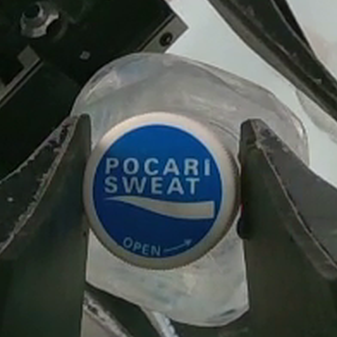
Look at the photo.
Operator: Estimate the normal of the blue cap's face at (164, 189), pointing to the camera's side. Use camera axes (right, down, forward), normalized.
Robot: (-0.11, -0.18, -0.98)
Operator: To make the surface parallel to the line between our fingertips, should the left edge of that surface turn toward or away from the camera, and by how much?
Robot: turn it toward the camera by 5°
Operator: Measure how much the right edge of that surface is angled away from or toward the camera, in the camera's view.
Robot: toward by 7°
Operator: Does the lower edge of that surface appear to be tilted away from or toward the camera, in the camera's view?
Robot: toward
